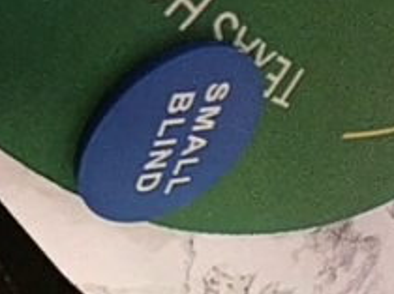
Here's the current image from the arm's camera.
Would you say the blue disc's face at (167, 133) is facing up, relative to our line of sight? No
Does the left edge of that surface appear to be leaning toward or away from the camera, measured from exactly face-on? Toward the camera
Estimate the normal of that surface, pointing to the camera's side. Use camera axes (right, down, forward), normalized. [0.53, 0.60, -0.61]
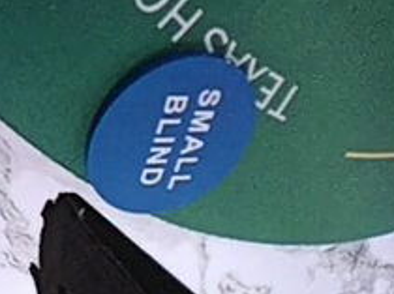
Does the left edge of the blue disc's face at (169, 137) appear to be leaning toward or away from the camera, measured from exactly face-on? Toward the camera
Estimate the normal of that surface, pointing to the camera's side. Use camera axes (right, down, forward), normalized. [0.42, 0.55, -0.72]
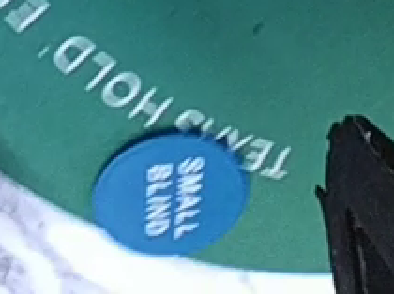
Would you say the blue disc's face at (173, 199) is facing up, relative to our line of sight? No
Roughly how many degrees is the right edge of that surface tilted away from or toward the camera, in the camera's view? 9 deg away from the camera
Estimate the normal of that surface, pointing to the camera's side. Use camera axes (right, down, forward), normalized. [0.17, 0.48, -0.86]
